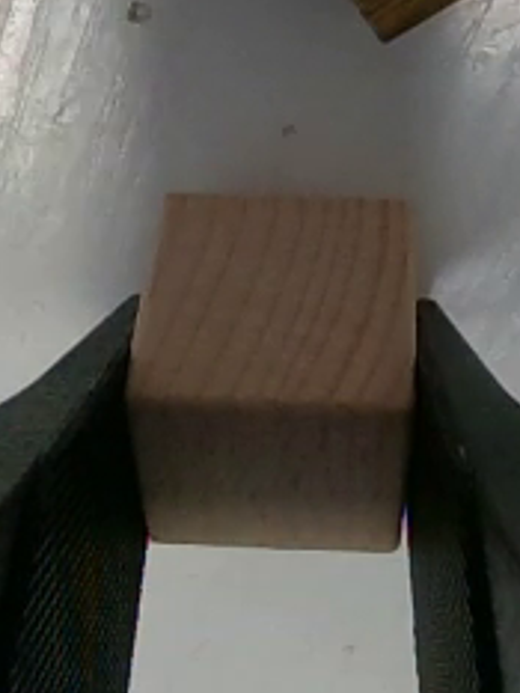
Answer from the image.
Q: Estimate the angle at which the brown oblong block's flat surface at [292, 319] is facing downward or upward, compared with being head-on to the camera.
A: upward by 42 deg
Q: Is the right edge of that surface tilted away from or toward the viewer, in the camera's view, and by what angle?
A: toward the viewer by 1 deg
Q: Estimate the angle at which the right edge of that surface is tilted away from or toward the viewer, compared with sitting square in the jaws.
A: 0 deg
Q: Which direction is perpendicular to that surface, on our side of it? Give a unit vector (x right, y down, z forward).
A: [-0.03, -0.65, -0.76]
